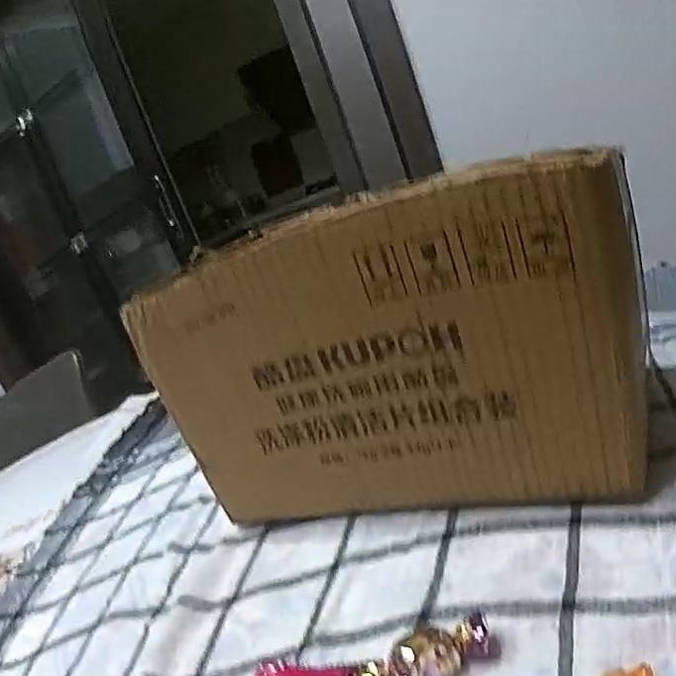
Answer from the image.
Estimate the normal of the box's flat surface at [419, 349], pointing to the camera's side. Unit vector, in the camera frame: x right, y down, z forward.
x=-0.41, y=0.40, z=-0.82

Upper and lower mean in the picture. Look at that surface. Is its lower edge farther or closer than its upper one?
Farther.

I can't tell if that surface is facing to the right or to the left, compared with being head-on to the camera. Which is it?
To the left.

